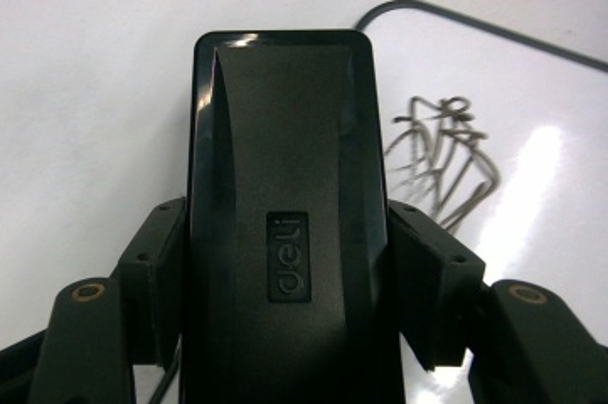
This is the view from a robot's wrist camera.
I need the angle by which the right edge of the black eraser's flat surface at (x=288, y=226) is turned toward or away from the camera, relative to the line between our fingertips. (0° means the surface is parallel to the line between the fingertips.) 0°
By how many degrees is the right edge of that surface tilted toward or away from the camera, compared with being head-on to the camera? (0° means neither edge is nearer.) Away by 6°
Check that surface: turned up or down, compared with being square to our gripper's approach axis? Up
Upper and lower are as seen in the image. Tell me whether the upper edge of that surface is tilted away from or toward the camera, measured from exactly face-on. Away
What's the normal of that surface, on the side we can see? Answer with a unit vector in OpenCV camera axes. (0.14, -0.27, -0.95)
